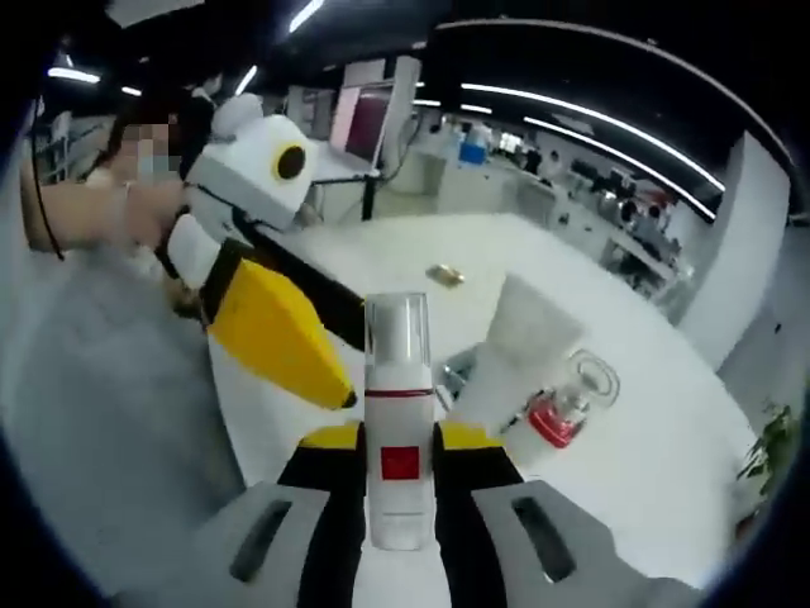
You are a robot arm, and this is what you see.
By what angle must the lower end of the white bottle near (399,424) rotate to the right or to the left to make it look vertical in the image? turn it to the left by 2°
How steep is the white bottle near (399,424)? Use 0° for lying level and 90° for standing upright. 38°
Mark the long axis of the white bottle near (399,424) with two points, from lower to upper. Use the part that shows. (403,550) and (395,294)
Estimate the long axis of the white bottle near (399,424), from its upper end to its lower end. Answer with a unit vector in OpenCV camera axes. (0.04, 0.97, -0.23)
